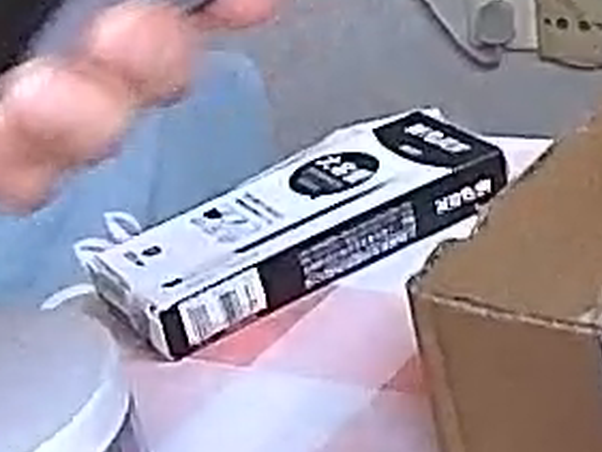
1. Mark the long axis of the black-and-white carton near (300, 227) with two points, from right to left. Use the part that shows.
(499, 138) and (104, 322)
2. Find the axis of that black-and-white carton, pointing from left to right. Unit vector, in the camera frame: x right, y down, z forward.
x=0.85, y=-0.37, z=0.37
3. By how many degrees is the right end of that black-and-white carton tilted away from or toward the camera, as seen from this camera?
Away by 22°.
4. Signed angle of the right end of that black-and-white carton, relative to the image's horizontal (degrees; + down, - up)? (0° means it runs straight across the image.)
-25
